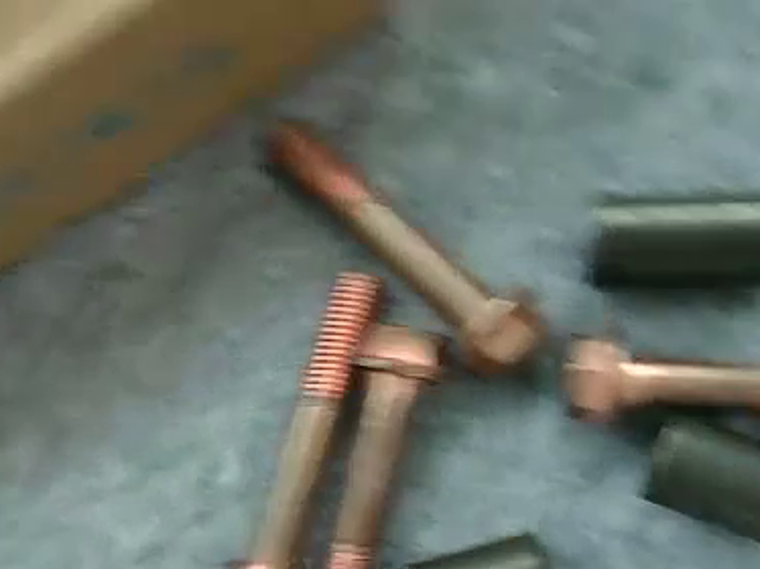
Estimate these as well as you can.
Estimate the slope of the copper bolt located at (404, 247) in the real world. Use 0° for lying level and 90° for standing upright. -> 6 degrees
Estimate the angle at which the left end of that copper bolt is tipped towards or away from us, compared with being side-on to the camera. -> Away from us by 25 degrees
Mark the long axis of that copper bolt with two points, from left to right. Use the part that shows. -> (274, 128) and (526, 360)
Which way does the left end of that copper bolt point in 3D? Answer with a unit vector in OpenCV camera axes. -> [-0.67, -0.62, 0.40]
